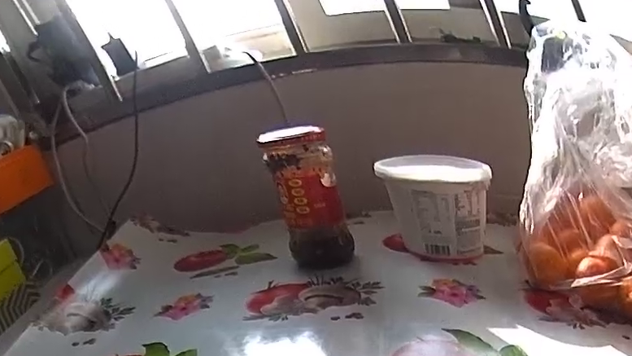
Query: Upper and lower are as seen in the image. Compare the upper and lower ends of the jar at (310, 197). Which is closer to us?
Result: The upper end.
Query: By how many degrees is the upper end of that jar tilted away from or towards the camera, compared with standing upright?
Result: Away from the camera by 1 deg.
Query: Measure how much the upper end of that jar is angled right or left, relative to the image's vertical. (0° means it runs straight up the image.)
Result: Left by 15 deg.
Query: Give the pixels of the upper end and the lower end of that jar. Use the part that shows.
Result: (290, 127) and (326, 268)
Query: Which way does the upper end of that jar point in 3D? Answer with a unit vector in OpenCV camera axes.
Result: [-0.18, -0.97, -0.18]
